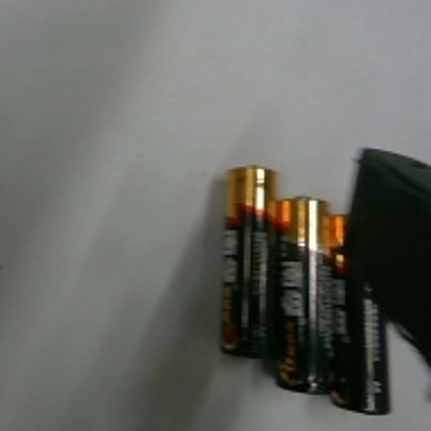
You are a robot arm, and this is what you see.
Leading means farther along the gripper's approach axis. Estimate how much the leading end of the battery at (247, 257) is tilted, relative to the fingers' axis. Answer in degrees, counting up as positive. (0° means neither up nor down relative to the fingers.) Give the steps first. Ends: upper (250, 165); lower (243, 355)
Axis, lower to upper (right, down, forward): x=0.06, y=-0.99, z=0.12
Fingers: x=-0.17, y=-0.40, z=0.90
Result: 60
